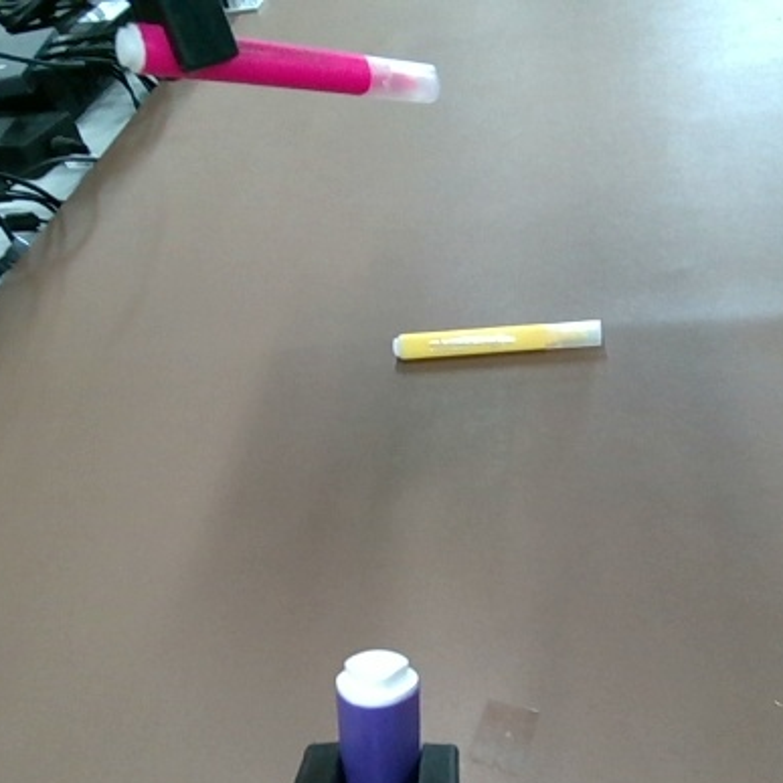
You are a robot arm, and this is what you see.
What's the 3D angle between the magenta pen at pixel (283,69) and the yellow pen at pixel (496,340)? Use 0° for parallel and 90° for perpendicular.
44°
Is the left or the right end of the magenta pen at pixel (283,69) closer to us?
left
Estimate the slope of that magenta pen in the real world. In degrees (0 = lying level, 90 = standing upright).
22°
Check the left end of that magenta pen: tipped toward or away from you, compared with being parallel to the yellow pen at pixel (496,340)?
toward
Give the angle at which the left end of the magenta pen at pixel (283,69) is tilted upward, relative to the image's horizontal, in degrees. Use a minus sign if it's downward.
4
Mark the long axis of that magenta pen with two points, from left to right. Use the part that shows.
(116,57) and (439,80)
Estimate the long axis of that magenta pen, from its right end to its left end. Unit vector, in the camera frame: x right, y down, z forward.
(-0.83, 0.16, -0.53)
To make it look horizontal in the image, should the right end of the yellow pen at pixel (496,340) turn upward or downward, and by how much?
turn it down by 4°
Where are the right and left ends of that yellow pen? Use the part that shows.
(601,332) and (393,348)
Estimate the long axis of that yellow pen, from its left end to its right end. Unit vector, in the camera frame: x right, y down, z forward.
(0.98, -0.07, -0.19)
